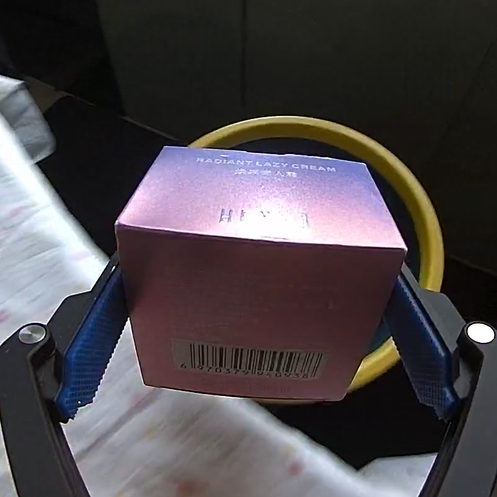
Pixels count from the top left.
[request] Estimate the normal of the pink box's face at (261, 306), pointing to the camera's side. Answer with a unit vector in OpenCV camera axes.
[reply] (-0.04, 0.61, -0.79)
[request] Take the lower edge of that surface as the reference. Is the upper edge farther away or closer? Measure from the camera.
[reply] closer
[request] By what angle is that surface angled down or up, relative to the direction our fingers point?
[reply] 9 degrees down
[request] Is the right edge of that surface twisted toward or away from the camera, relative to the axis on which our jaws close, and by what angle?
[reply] 3 degrees toward
